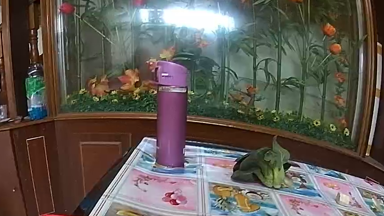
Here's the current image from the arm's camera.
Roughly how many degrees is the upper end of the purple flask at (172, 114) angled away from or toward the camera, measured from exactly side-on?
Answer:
9° toward
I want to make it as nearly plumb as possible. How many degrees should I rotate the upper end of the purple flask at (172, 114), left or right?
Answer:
turn it 5° right
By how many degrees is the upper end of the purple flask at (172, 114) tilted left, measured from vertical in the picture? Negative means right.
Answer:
0
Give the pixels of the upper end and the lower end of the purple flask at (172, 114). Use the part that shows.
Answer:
(171, 61) and (172, 167)
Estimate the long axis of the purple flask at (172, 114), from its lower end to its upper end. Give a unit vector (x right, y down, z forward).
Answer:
(0.04, -0.99, -0.13)
